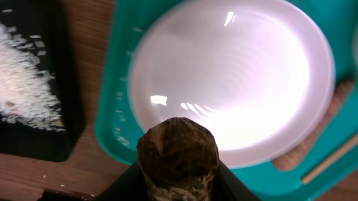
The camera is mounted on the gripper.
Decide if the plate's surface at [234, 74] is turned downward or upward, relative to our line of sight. Downward
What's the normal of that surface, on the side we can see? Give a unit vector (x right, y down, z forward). [-0.11, 0.47, -0.87]
